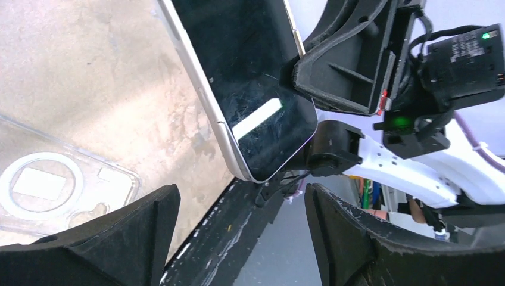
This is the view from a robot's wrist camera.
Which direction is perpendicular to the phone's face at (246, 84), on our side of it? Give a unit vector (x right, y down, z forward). [0.66, 0.05, -0.75]
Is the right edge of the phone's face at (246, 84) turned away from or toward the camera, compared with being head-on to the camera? Away
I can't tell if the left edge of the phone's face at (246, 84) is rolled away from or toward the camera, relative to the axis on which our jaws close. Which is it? Toward
